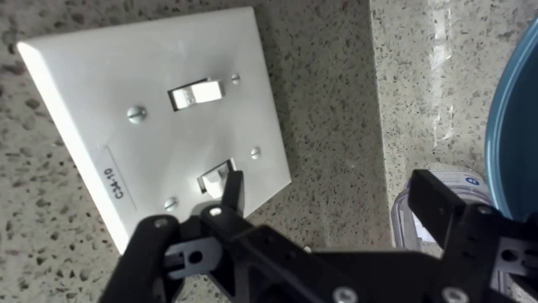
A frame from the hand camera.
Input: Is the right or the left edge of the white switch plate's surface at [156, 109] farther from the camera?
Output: The right edge
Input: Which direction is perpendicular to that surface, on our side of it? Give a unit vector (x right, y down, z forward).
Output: [0.74, 0.08, -0.67]
